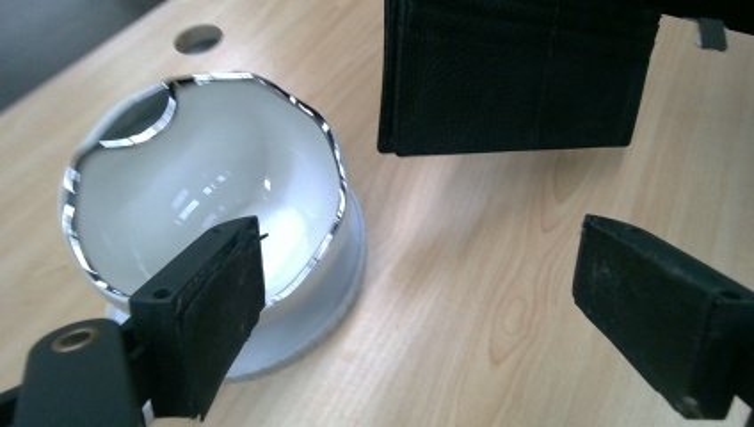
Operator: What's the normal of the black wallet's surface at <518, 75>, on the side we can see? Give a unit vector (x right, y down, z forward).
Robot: [0.43, 0.30, -0.85]
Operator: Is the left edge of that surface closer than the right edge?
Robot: Yes
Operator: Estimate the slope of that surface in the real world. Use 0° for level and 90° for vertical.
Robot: 56°
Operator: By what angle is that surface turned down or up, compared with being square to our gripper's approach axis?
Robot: 2° down
